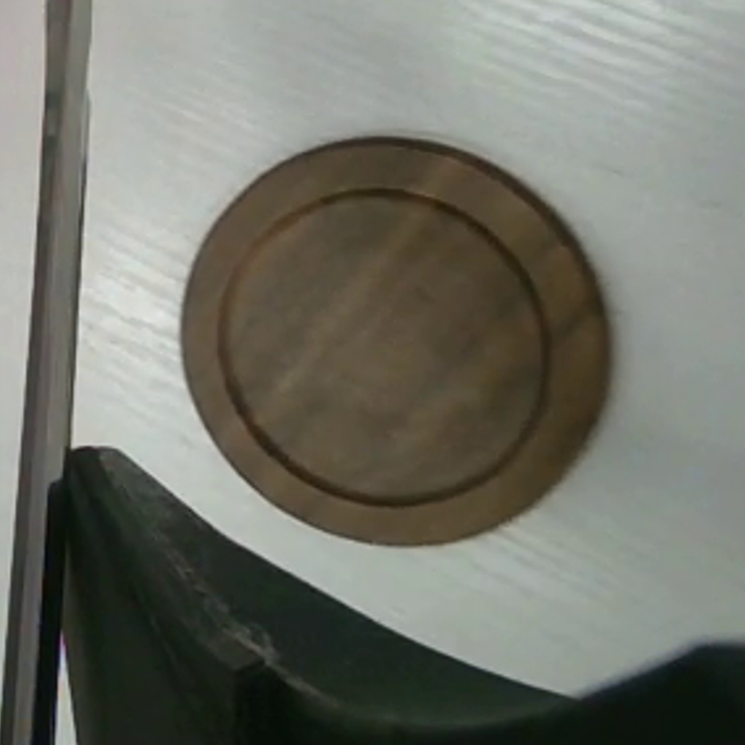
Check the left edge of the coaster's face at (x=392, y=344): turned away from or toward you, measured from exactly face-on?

away from me

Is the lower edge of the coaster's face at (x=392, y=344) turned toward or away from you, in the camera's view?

away from me

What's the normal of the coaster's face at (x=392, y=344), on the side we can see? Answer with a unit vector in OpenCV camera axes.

(-0.27, 0.22, -0.94)

